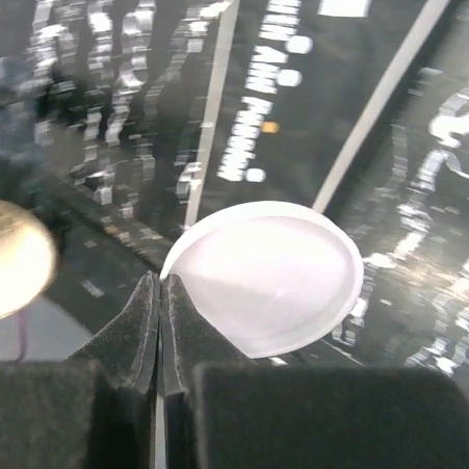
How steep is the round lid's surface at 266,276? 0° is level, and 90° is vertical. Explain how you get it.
Normal (right, down, forward): (0.06, 0.48, -0.87)
Up: (-0.50, 0.12, -0.86)
Result: 39°

